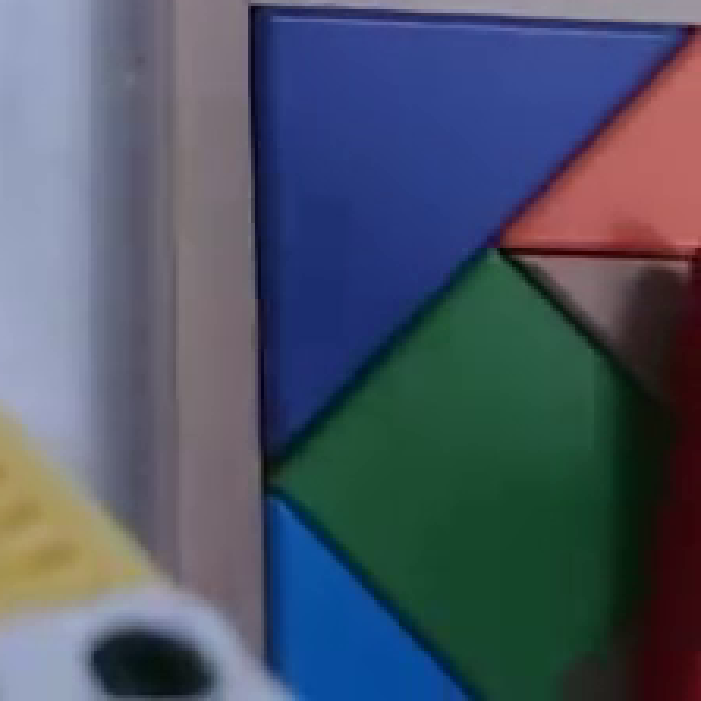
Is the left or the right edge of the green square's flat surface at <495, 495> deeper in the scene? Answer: Right.
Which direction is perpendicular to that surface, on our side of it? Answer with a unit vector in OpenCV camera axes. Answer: x=0.42, y=0.10, z=-0.90
